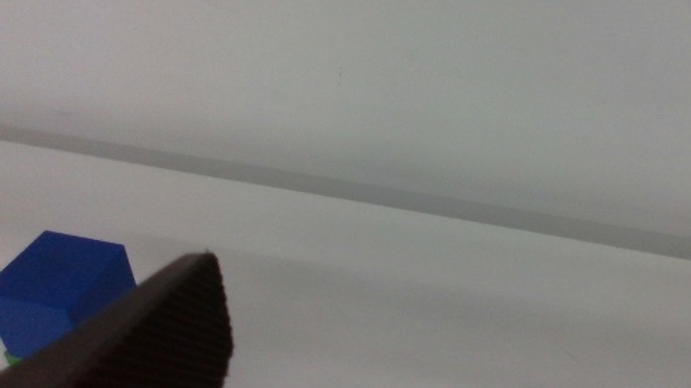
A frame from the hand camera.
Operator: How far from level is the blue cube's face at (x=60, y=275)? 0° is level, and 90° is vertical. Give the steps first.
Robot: Normal (right, down, forward): (0.02, -0.69, -0.72)
Up: (-0.02, -0.76, -0.65)
Result: 6°
